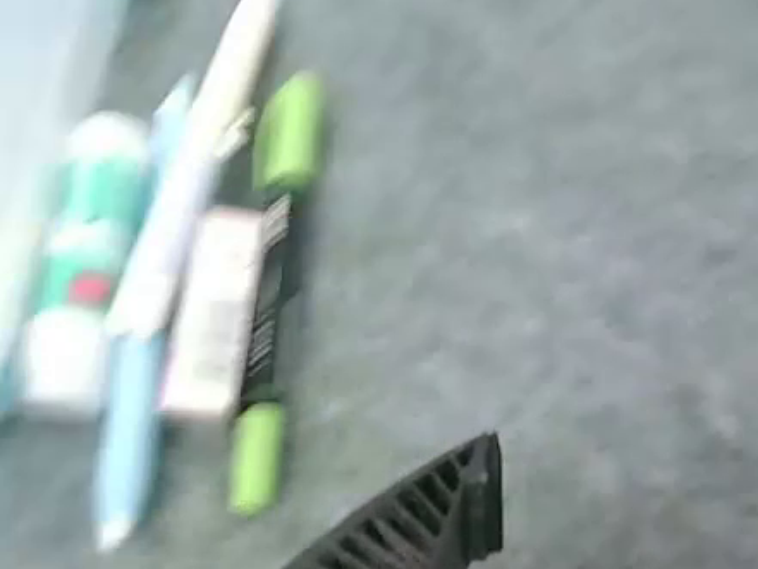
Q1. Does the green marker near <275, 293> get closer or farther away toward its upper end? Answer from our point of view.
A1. Farther away

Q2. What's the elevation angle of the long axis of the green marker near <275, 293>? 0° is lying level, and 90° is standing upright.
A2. 0 degrees

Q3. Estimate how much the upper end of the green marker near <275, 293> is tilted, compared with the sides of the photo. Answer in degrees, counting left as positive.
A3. -6

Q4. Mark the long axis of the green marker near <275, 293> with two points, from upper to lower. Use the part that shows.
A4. <296, 71> and <253, 513>

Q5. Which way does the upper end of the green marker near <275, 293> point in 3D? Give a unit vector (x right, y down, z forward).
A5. x=0.04, y=-0.88, z=0.47

